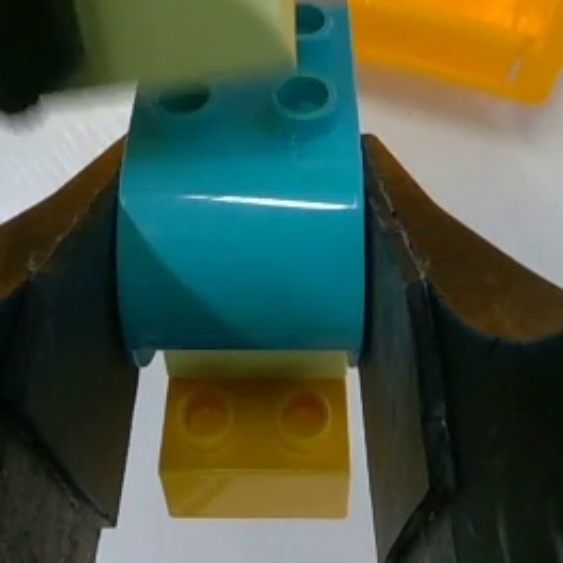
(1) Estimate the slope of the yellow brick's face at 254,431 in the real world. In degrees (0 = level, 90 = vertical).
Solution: 17 degrees
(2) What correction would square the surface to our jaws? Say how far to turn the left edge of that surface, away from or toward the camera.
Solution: turn it toward the camera by 2 degrees
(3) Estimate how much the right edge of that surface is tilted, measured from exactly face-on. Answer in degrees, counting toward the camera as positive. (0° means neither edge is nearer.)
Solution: 5
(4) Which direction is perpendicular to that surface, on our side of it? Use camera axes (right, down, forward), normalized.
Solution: x=-0.05, y=-0.29, z=-0.96
